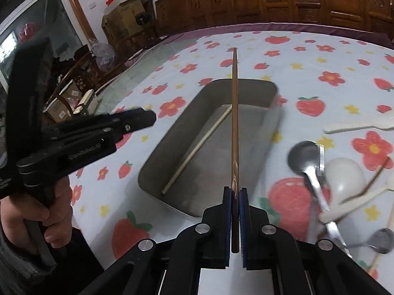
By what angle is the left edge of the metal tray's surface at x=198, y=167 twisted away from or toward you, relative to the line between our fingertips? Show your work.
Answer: Normal (right, down, forward): x=-0.39, y=-0.60, z=-0.70
Line between the fingertips: x=0.98, y=0.00, z=-0.20
Result: 14° away from me
